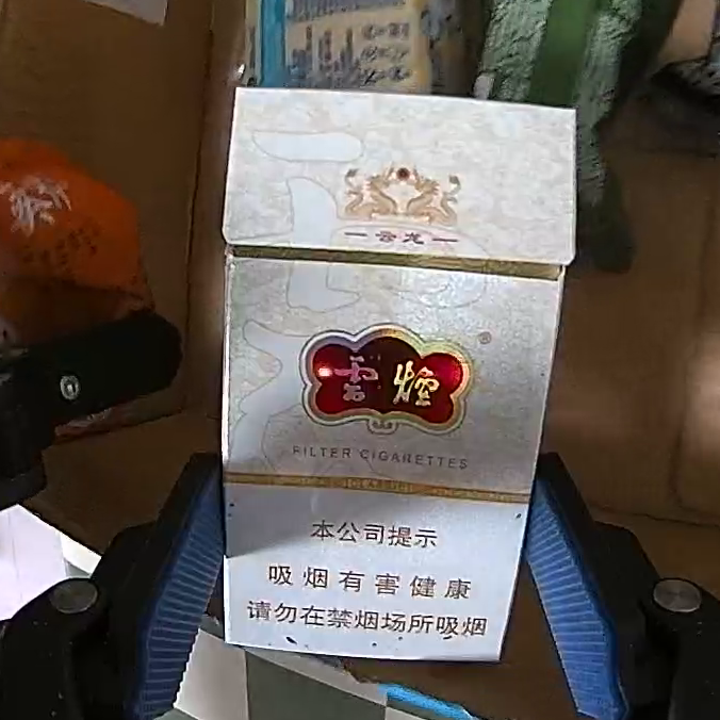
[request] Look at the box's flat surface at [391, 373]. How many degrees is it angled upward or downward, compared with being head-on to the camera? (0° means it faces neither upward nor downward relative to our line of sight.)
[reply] Downward by 14°
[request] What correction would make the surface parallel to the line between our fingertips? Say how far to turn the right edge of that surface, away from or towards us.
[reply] Turn it away from us by 1°
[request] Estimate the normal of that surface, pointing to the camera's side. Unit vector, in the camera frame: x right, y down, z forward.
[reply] x=-0.03, y=0.22, z=-0.97
